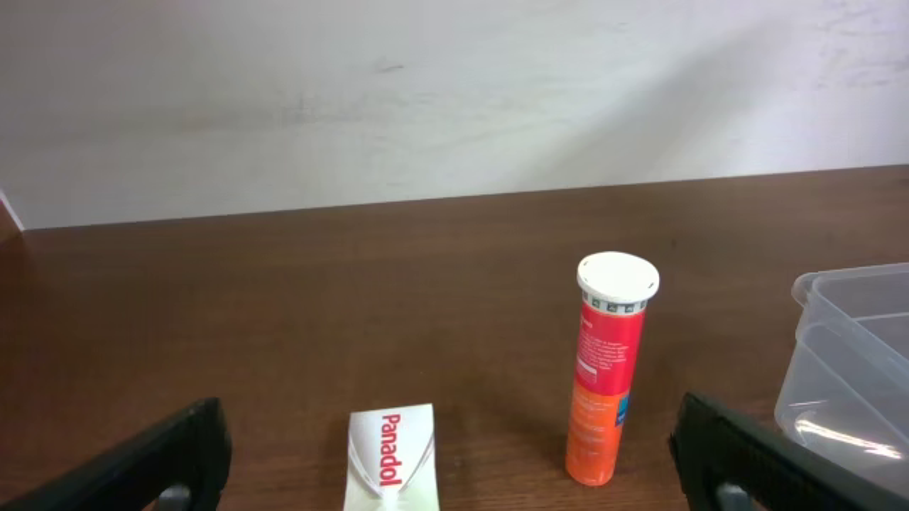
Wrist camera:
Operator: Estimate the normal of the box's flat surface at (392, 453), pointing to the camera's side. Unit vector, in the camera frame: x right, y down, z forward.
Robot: (-0.05, -0.88, -0.48)
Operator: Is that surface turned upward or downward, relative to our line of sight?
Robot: Upward.
